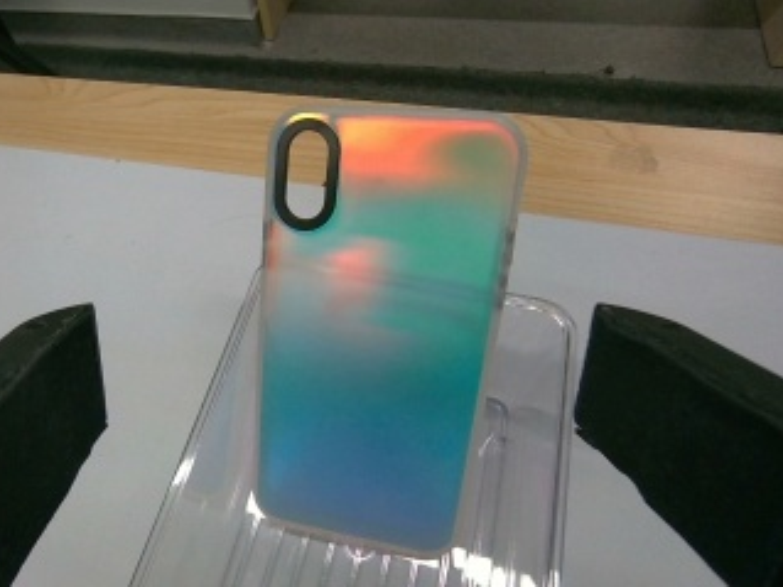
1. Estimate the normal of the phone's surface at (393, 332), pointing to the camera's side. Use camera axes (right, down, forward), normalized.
x=-0.07, y=0.26, z=-0.96
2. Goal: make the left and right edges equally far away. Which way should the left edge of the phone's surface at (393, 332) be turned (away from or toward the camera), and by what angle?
turn it toward the camera by 4 degrees
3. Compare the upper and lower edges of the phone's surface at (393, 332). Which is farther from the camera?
lower
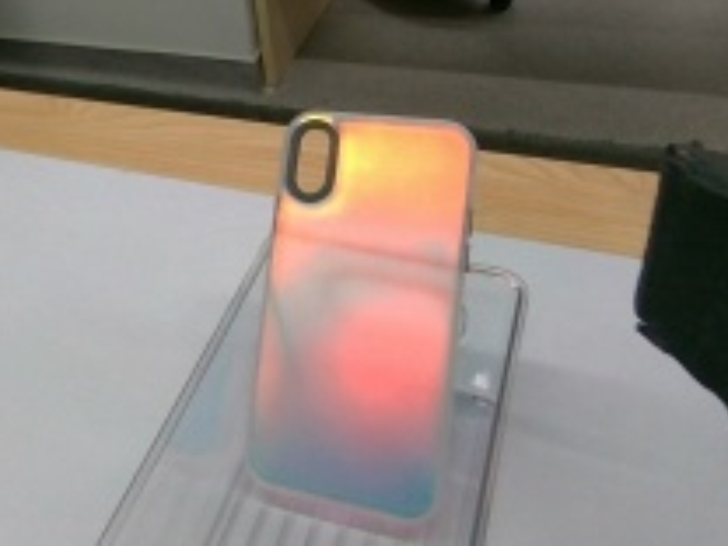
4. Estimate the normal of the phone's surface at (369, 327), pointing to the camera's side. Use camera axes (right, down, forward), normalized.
x=-0.16, y=0.06, z=-0.99
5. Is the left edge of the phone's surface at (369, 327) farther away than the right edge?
yes
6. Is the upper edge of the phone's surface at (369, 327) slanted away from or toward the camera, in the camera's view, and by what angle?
toward by 7 degrees
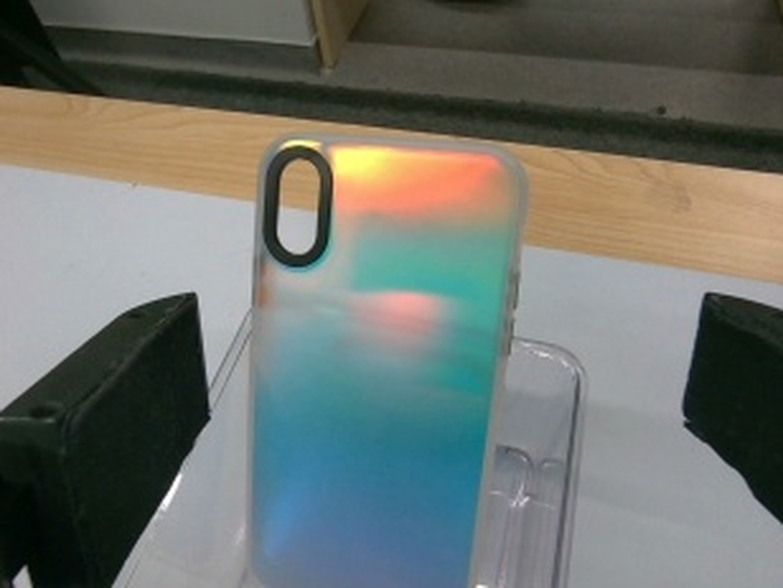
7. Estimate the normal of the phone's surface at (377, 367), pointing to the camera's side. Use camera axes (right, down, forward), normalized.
x=-0.18, y=0.20, z=-0.96
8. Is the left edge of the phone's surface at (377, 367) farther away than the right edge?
yes
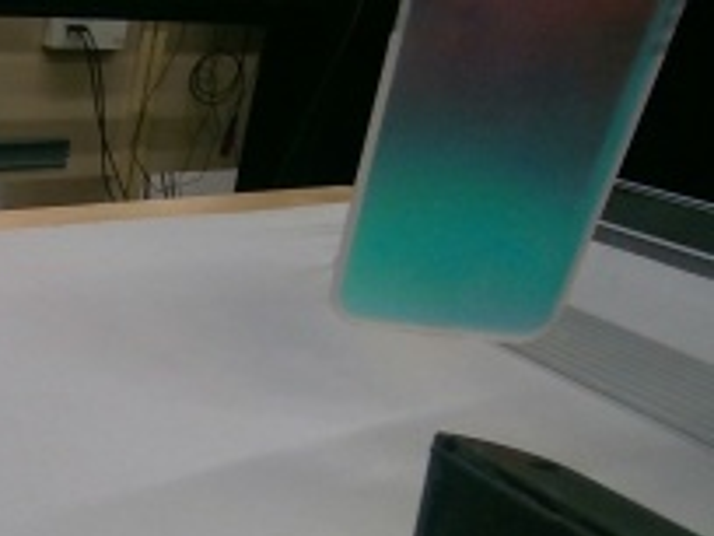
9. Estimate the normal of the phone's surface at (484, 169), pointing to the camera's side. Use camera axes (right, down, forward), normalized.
x=0.28, y=0.31, z=-0.91
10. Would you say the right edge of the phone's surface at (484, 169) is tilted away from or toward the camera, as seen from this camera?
away
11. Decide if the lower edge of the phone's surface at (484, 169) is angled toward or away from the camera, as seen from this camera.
away
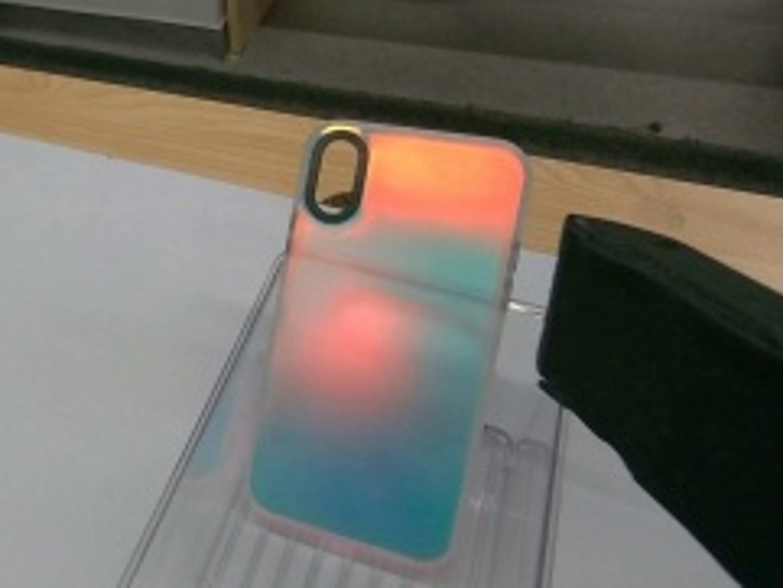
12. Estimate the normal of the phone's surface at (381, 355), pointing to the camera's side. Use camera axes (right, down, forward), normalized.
x=-0.04, y=0.13, z=-0.99
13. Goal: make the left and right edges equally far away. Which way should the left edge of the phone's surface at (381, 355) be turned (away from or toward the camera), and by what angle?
turn it toward the camera by 3 degrees
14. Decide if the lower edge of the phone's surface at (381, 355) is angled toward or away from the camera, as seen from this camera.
away
